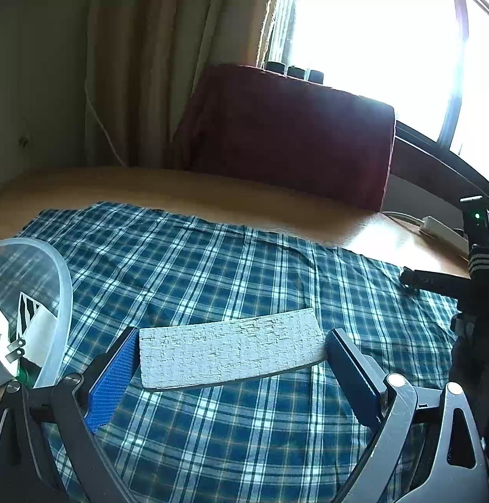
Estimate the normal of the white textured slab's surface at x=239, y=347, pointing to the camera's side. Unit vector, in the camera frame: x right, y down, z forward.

x=0.07, y=-0.68, z=-0.73

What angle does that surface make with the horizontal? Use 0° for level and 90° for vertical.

10 degrees

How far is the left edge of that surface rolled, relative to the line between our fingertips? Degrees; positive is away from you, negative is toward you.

-1

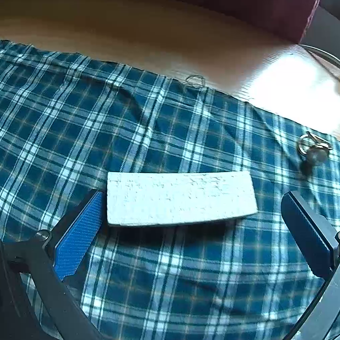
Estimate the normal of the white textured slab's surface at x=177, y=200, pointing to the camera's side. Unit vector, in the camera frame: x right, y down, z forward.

x=0.18, y=-0.36, z=-0.92

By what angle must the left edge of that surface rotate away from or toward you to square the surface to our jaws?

Turn it away from me by 15 degrees

